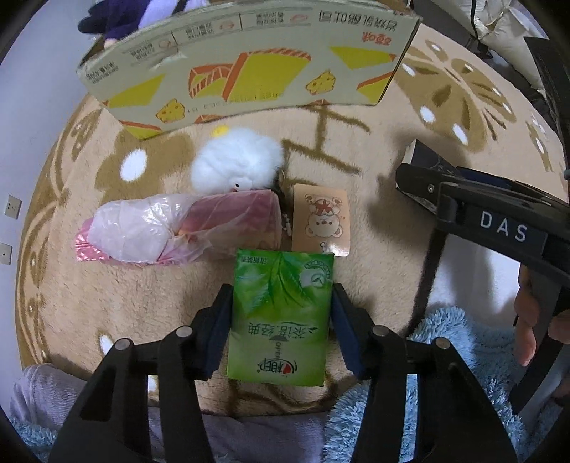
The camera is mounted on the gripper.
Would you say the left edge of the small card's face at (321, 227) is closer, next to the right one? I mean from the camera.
yes
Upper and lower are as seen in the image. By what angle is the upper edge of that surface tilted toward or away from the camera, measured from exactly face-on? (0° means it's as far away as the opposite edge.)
away by 13 degrees
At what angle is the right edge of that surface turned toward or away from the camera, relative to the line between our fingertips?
away by 3 degrees
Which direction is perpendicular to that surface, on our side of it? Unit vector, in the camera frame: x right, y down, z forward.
[0.08, -0.19, -0.98]
